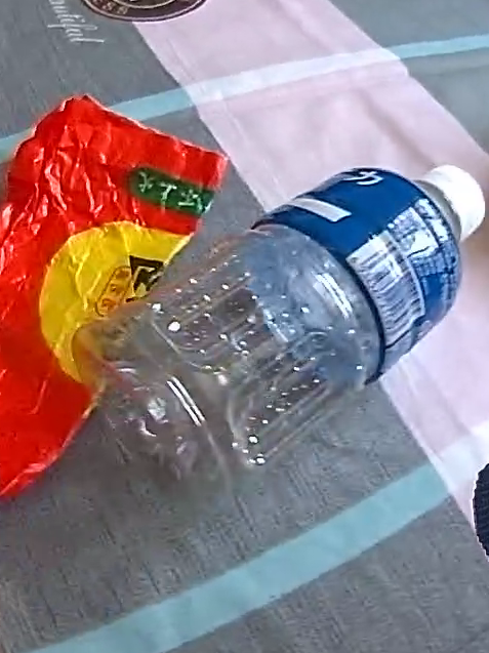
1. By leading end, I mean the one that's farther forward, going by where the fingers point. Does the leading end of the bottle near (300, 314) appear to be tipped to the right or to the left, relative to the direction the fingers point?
To the right.
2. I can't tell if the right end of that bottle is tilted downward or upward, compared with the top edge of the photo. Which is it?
Upward.
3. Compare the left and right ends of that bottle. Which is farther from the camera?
The right end.
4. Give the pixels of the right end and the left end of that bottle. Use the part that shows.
(475, 179) and (122, 445)
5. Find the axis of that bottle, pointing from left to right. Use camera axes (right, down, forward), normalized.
x=0.75, y=-0.54, z=0.39
